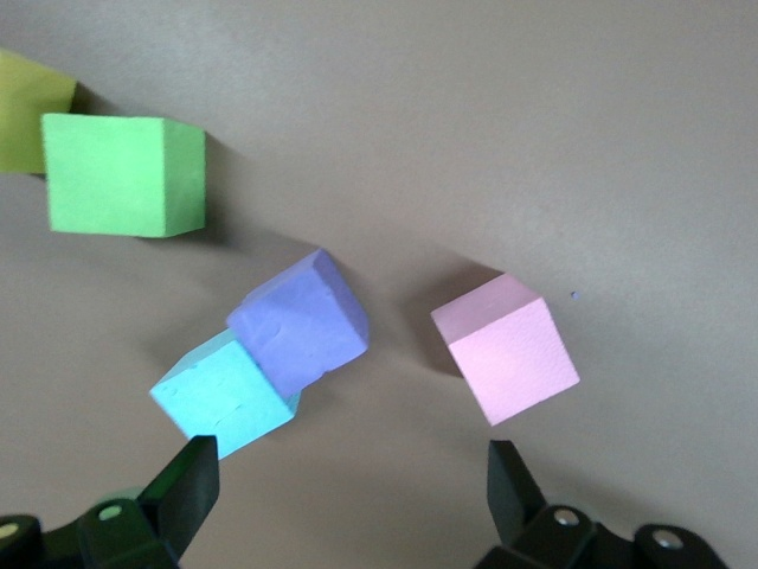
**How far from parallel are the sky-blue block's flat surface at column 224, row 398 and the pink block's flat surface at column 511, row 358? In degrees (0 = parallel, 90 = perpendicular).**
1°

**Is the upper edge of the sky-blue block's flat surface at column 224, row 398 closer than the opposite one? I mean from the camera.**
yes

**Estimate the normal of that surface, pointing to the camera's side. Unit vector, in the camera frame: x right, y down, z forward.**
[0.03, 0.22, -0.98]

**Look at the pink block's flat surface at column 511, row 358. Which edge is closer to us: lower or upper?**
upper

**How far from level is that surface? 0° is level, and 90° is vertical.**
0°

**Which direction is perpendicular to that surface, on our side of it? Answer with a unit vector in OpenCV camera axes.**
[0.04, 0.23, -0.97]

